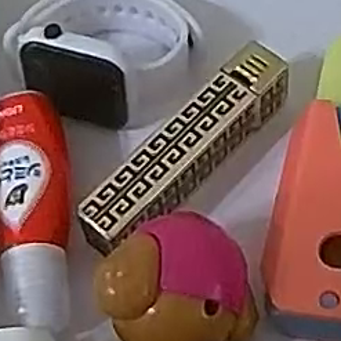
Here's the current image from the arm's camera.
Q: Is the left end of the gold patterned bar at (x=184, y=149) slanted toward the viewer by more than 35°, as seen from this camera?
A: no
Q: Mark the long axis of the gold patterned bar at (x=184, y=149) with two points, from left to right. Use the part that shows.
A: (x=86, y=240) and (x=283, y=58)
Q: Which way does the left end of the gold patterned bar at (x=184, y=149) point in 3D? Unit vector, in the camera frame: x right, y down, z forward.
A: [-0.69, 0.64, -0.34]
